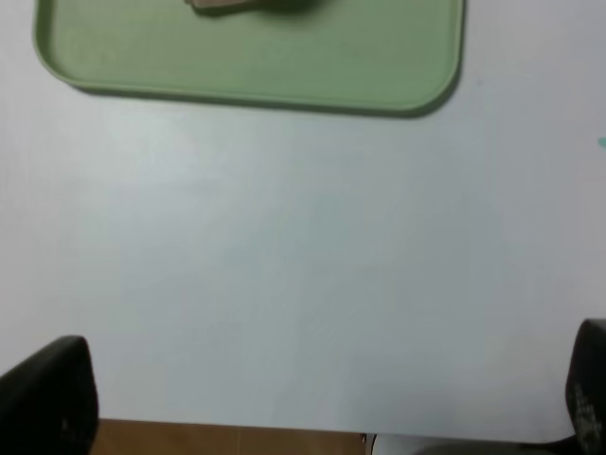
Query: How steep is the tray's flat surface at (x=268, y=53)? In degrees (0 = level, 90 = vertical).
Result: 1°
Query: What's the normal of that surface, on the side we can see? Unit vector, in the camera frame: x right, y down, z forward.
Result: x=-0.06, y=-0.06, z=-1.00
